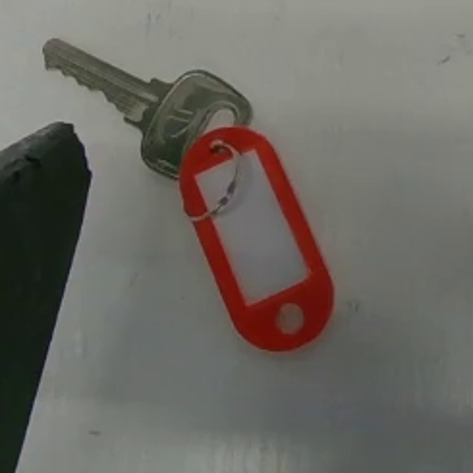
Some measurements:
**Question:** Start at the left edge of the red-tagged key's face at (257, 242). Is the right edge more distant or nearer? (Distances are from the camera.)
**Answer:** Nearer.

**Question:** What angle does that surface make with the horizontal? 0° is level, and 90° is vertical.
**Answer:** 2 deg.

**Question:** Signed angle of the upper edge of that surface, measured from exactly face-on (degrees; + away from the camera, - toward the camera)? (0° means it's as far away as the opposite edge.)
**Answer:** 5

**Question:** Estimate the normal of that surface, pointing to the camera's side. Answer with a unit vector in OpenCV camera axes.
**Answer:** [-0.19, -0.10, -0.98]

